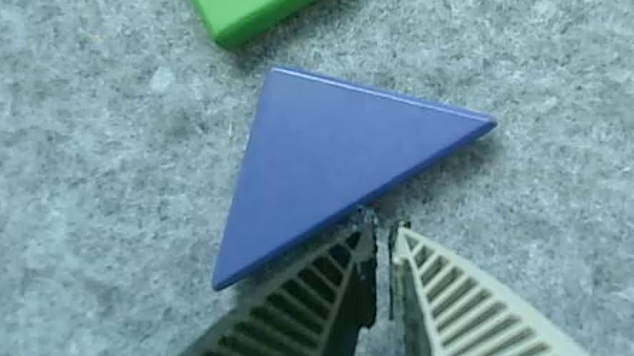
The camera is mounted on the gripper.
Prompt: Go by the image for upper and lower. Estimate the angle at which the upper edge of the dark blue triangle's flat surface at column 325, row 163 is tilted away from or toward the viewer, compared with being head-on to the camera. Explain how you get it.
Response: Normal (right, down, forward): (-0.24, -0.05, -0.97)
Result: 4 deg away

